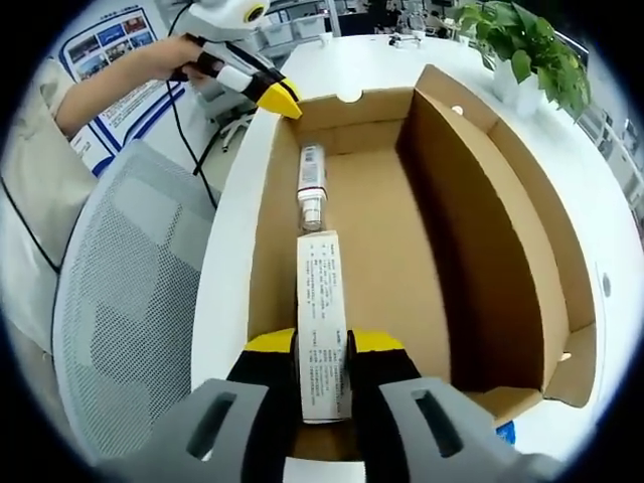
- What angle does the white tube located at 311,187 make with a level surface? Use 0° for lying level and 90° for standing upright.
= 5 deg.
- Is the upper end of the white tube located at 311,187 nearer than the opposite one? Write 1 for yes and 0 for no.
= 0
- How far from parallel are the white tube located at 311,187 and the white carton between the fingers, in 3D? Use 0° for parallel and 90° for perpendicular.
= 7 deg.
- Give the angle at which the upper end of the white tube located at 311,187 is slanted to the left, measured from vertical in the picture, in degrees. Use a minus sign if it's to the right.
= 1
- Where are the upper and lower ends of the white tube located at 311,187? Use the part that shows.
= 311,144 and 312,231
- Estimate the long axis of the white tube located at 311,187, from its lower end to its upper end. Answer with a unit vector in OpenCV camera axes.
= x=-0.04, y=-0.92, z=0.40
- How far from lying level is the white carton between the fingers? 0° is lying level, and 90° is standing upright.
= 1 deg.
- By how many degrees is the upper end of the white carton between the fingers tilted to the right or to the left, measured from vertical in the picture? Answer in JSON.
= {"direction": "left", "degrees": 3}
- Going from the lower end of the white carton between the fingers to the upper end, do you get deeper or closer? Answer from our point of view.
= Deeper.
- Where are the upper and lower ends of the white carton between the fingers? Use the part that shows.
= 317,232 and 326,422
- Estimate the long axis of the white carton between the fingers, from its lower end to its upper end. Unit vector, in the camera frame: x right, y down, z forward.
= x=-0.04, y=-0.86, z=0.50
